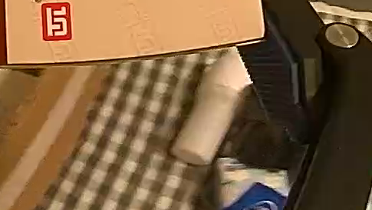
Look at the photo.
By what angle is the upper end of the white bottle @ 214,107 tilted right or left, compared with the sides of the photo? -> Right by 21°.
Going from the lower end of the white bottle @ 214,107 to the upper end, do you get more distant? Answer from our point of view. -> Yep.
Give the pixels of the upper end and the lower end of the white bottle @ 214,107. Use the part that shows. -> 235,50 and 190,164
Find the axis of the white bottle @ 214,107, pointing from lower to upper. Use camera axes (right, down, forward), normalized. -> [0.34, -0.91, 0.25]
